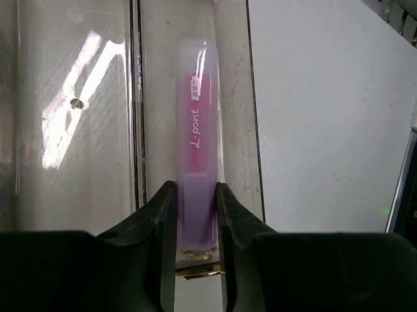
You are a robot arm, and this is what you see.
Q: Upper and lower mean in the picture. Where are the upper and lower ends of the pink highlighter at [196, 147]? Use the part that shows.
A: [196, 39] and [197, 250]
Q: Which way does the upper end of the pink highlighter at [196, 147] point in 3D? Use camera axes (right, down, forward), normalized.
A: [0.00, -1.00, 0.00]
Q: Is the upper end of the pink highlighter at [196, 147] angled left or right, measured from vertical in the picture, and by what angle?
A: 0°
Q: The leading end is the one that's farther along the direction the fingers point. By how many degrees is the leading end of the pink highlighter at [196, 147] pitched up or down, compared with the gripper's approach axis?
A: 40° up
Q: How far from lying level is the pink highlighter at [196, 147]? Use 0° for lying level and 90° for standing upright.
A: 6°
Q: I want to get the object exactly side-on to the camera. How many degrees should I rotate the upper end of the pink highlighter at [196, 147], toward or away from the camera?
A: Turn it 2° toward the camera
